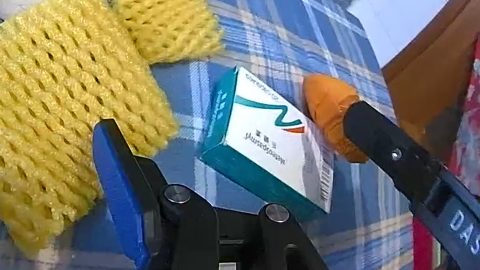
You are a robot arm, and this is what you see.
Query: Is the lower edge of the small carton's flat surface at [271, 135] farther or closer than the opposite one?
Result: closer
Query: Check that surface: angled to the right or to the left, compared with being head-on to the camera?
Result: right
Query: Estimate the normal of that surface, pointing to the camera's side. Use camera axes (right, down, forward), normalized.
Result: (0.67, -0.36, -0.65)
